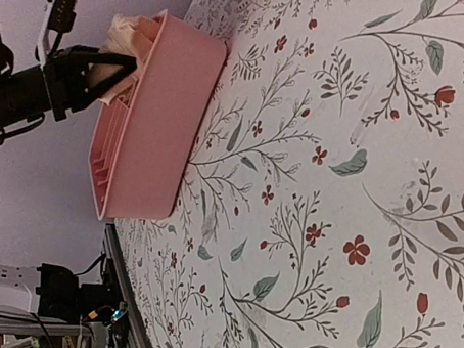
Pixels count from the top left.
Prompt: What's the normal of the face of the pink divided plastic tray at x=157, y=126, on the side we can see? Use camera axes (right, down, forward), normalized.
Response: (0.49, 0.32, -0.81)

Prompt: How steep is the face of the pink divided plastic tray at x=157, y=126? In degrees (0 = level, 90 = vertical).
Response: 85 degrees.

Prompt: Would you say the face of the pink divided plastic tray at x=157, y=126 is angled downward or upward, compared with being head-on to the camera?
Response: Downward.

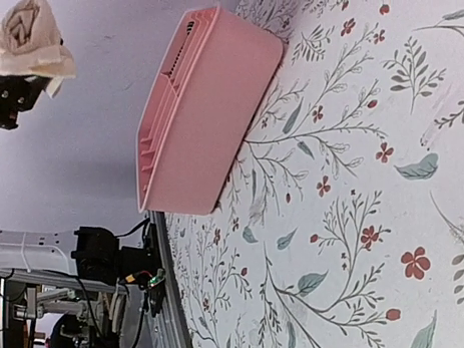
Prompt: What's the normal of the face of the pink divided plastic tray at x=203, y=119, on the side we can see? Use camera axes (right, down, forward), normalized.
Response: (0.32, 0.41, -0.85)

